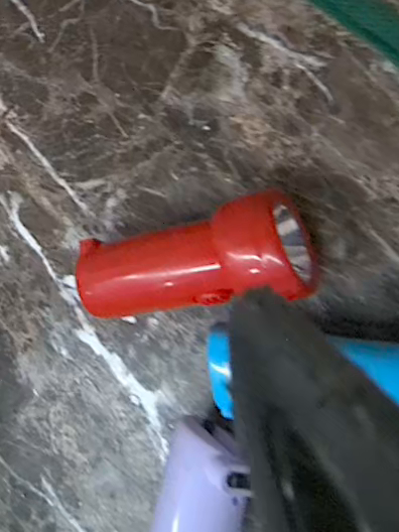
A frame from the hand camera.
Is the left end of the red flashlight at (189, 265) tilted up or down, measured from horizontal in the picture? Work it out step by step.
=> Ends: left (78, 293); right (308, 236)
Result: down
